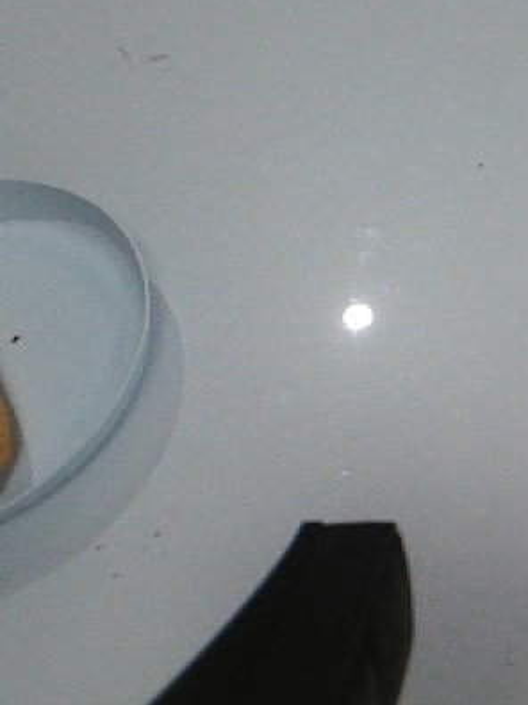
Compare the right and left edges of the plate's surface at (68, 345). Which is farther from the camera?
the left edge
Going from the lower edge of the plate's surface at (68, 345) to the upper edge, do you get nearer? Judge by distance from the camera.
no
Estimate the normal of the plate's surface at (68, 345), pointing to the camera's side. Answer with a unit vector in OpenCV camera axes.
[-0.30, -0.47, -0.83]
